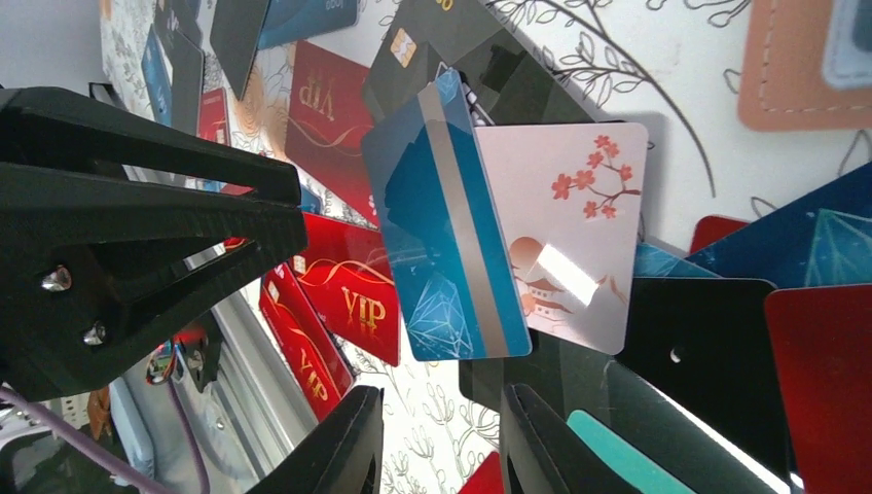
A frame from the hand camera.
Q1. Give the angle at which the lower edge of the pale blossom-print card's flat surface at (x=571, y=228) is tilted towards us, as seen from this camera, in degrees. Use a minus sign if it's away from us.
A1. -5

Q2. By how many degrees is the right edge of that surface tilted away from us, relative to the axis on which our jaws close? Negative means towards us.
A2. -41

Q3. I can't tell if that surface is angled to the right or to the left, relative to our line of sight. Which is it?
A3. Left.

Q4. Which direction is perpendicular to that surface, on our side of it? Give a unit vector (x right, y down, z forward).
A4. x=-0.69, y=0.11, z=-0.72

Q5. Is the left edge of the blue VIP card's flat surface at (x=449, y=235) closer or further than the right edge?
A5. Further.

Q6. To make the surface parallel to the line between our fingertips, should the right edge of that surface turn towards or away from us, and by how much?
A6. Turn it 45 degrees away from us.

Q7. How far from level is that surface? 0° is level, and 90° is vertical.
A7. 2 degrees.

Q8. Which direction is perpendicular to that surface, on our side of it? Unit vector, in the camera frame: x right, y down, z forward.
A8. x=-0.73, y=0.12, z=-0.67

